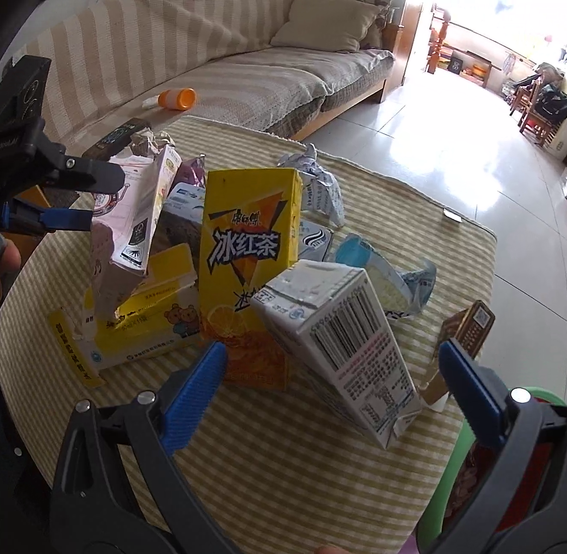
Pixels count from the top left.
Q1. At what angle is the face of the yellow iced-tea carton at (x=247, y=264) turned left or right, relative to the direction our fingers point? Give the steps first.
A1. Normal (right, down, forward): x=-0.23, y=0.07, z=-0.97
Fingers: x=0.18, y=-0.29, z=0.94
Result: 2 degrees left

